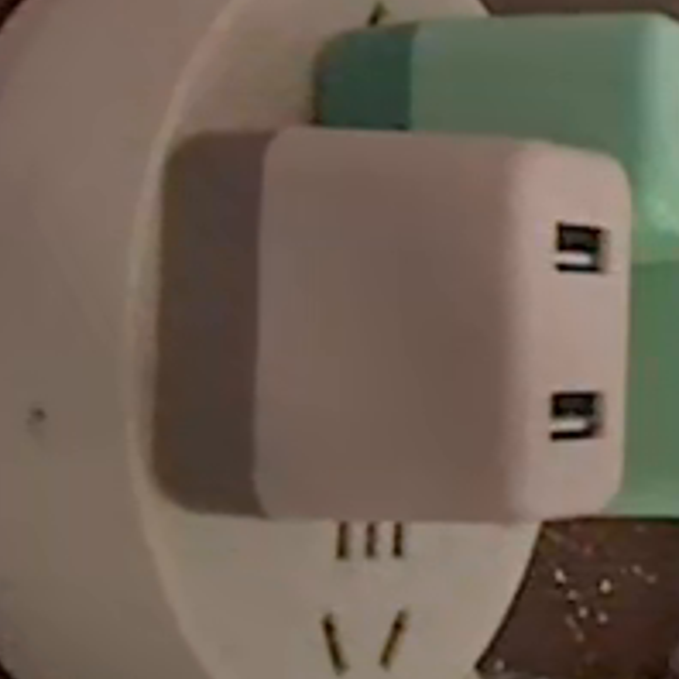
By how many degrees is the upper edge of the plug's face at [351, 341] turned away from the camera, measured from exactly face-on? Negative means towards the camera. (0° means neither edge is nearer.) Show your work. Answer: Normal (right, down, forward): x=-0.55, y=0.01, z=-0.83
Result: 0
